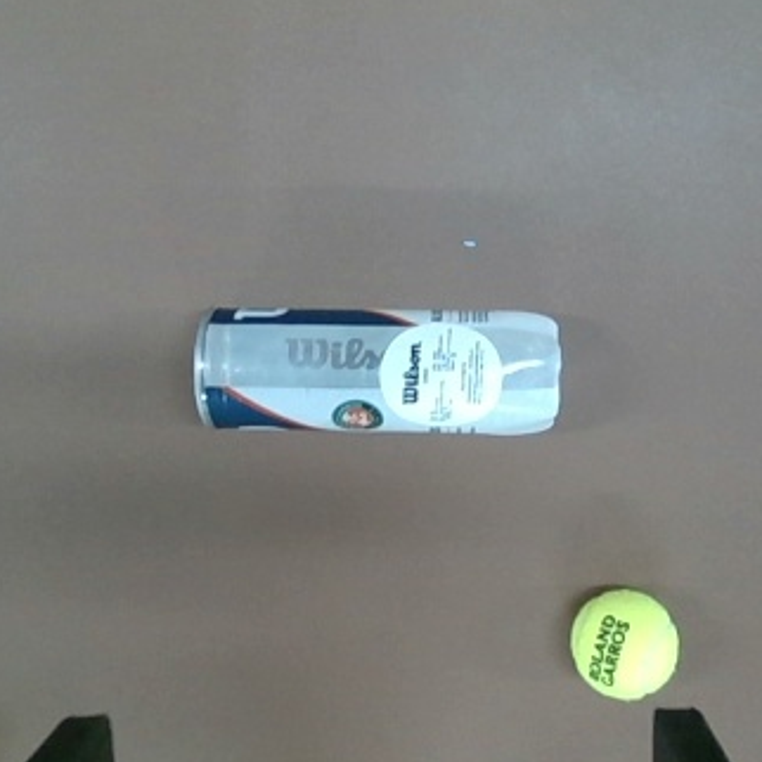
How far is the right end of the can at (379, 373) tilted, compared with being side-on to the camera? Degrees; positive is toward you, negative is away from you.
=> 3
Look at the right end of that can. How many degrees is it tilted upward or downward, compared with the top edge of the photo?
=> 1° downward
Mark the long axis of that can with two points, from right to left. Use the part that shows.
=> (559, 376) and (195, 369)
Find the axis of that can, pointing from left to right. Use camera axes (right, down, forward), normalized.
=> x=1.00, y=0.02, z=-0.05
